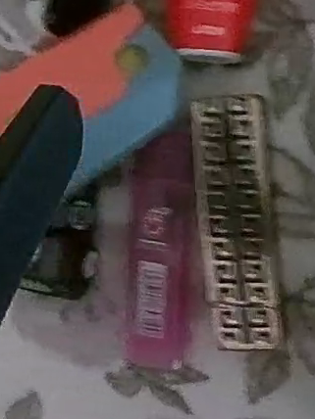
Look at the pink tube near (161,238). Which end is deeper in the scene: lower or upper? The lower end.
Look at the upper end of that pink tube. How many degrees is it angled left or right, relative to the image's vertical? Right by 2°.
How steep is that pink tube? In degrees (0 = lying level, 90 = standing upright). 1°.
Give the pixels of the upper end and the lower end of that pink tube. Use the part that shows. (169,99) and (159,374)
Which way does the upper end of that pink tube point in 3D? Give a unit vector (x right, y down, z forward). (0.06, -0.98, -0.19)
